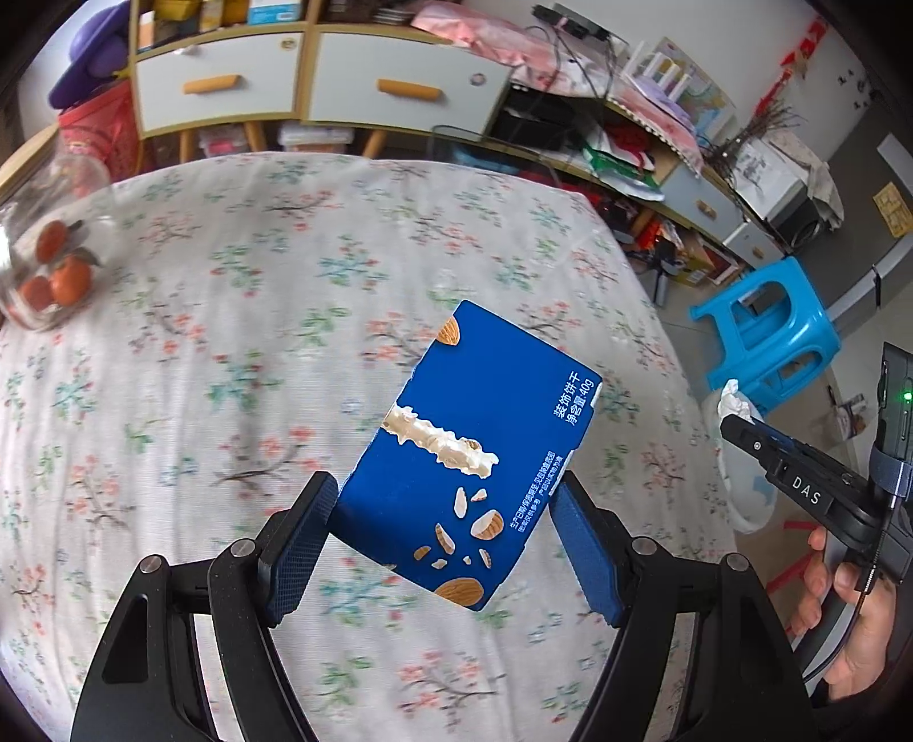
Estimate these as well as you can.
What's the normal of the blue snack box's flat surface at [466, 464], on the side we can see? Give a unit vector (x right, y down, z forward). [0.07, -0.26, -0.96]
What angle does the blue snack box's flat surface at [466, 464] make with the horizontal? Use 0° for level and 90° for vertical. 20 deg
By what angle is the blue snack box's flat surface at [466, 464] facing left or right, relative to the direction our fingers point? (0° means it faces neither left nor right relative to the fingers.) 2 deg right
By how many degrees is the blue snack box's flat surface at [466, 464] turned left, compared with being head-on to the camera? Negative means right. -6
